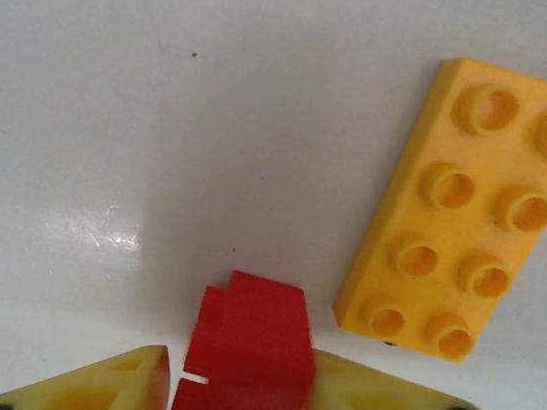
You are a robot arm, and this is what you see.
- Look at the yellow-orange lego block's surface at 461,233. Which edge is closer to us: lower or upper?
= upper
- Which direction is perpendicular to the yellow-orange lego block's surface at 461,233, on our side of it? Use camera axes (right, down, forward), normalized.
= [-0.03, 0.26, -0.97]
